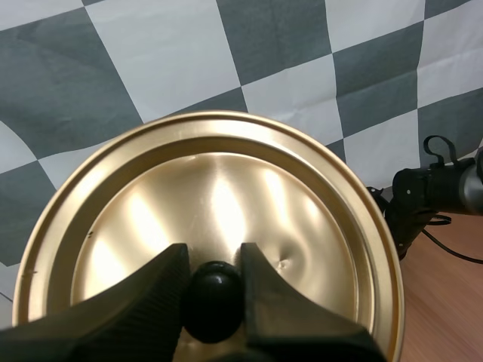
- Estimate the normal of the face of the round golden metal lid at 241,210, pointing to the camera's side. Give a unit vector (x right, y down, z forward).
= x=0.02, y=-0.14, z=-0.99
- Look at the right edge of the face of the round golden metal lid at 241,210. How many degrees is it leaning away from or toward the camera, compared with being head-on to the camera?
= 1° away.
